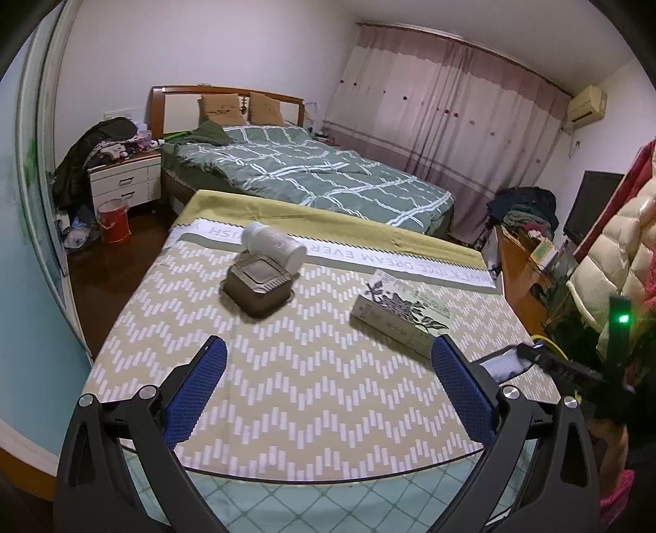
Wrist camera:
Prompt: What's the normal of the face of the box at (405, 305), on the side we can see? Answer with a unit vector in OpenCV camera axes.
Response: x=0.25, y=-0.78, z=-0.57

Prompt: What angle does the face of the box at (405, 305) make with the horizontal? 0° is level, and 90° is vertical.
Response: 1 deg

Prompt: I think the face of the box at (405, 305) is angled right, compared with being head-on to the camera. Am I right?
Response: yes

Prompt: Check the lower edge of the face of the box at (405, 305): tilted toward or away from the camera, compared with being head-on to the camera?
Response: toward

